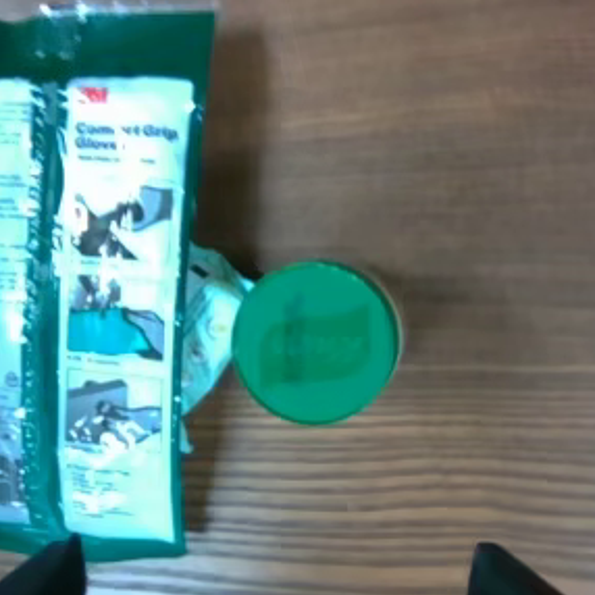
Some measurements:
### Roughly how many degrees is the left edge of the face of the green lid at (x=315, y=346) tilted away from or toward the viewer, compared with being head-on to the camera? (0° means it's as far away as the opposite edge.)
11 degrees away from the viewer

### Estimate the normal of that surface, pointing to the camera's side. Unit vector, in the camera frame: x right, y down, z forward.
[-0.22, 0.06, -0.97]

